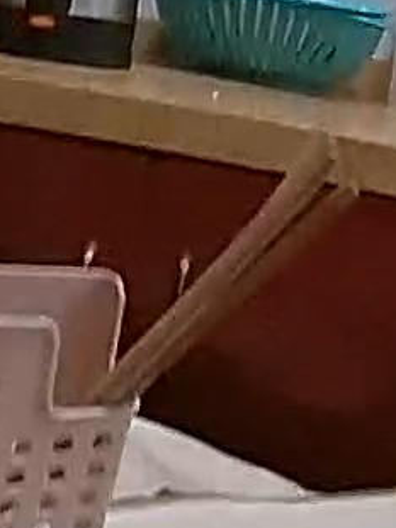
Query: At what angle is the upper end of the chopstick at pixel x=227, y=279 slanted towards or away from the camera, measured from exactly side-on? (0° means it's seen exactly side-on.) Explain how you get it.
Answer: Ends: upper x=347, y=149; lower x=104, y=406
Axis, lower to upper (right, down, forward): (0.65, -0.69, -0.33)
Result: 20° towards
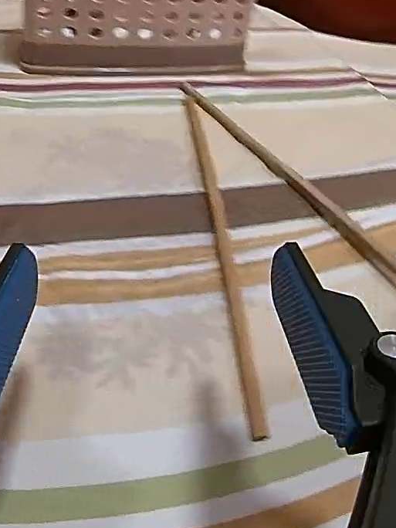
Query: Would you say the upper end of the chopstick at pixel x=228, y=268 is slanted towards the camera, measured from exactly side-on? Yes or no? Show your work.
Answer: Ends: upper x=191, y=95; lower x=260, y=440
Axis, lower to upper (right, down, forward): (-0.11, -0.76, 0.64)
Result: No
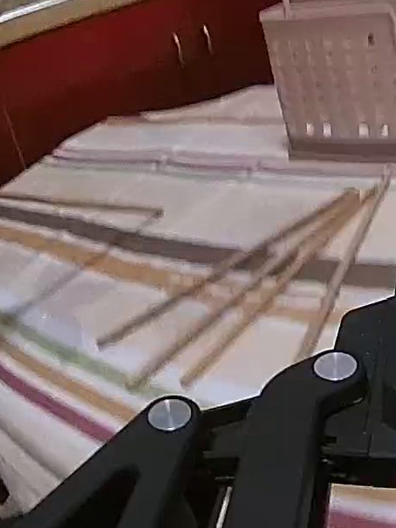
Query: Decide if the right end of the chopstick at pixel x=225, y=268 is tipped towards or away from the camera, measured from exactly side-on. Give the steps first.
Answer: Ends: right x=354, y=190; left x=97, y=344
Axis, left to right (right, down, forward): (0.84, -0.49, 0.22)
Result: Away
